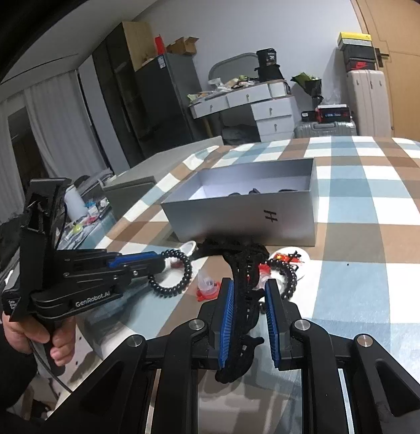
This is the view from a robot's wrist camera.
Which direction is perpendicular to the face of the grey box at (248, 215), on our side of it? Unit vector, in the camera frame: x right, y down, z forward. x=-0.45, y=0.56, z=-0.70
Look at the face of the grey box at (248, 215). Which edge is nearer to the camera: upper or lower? Upper
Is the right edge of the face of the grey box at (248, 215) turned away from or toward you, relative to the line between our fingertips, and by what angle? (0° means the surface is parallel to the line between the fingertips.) 18° toward
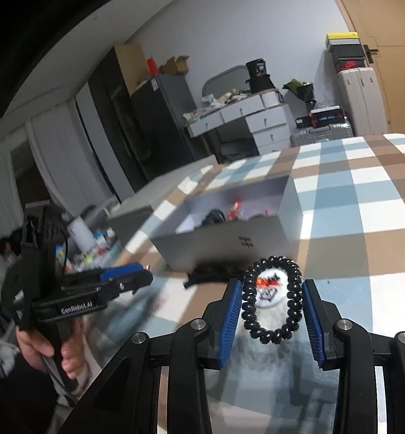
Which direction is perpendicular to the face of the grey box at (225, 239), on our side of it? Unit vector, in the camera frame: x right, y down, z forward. x=-0.45, y=0.55, z=-0.70
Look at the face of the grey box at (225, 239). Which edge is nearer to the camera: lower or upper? Upper
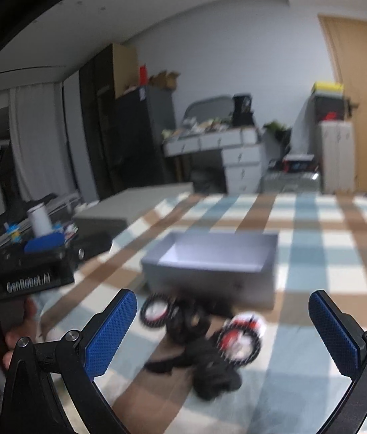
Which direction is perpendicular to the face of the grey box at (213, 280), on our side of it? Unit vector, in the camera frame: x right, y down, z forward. x=-0.47, y=0.33, z=-0.82
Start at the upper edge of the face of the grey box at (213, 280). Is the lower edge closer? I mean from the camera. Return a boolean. False
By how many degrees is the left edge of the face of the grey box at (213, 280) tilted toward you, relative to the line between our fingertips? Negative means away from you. -18
